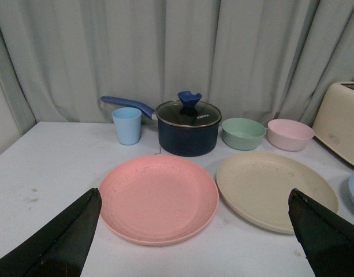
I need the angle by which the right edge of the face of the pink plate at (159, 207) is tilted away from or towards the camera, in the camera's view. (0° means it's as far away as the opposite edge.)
0°
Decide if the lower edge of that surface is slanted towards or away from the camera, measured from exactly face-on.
towards
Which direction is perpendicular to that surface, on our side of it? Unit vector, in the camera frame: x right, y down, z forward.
[0.04, -0.86, -0.50]
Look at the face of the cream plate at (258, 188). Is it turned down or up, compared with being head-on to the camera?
up
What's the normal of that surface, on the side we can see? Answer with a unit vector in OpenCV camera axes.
[0.03, -0.86, -0.51]
